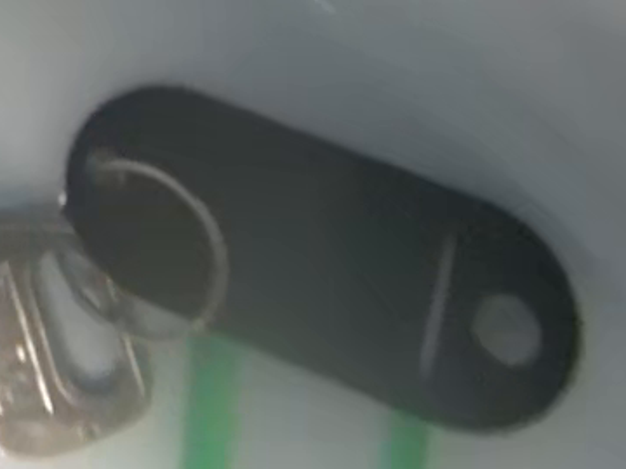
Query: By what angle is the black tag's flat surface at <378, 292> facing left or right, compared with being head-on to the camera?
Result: Right by 17°
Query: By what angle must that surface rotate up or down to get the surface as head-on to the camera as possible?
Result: Turn it up by 11°
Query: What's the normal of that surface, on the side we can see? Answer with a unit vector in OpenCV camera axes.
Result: x=0.26, y=0.15, z=-0.95
